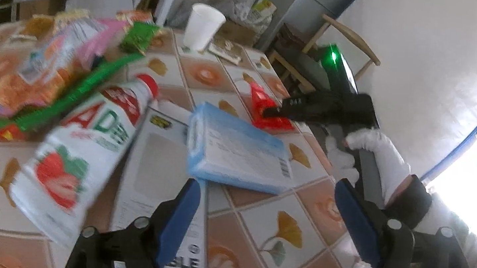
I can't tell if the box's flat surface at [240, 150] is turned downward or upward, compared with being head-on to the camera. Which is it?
Upward
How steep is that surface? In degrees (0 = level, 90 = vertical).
15°
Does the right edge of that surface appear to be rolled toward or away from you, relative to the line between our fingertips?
Away from me
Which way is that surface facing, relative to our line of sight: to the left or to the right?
To the right
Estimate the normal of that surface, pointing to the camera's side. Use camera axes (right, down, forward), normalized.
(0.63, -0.45, -0.63)
